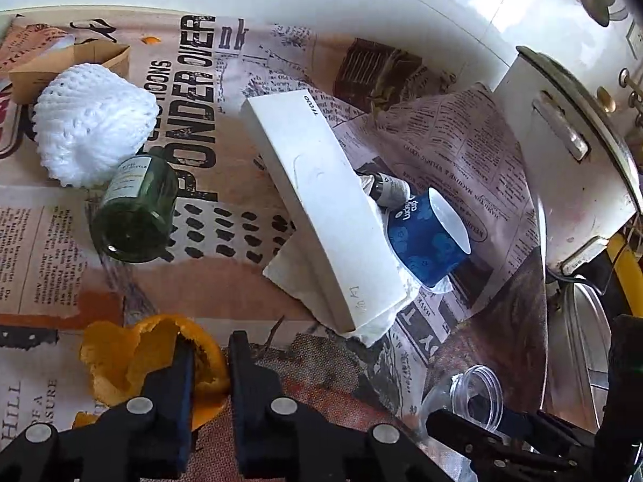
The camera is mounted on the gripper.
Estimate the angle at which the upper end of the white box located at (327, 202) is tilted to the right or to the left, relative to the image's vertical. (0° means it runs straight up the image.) left by 24°
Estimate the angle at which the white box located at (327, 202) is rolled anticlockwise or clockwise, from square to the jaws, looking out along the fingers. anticlockwise by 23°
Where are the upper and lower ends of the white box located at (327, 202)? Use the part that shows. (269, 87) and (373, 322)
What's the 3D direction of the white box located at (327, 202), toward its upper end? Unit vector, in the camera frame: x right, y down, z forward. x=-0.38, y=-0.92, z=0.02
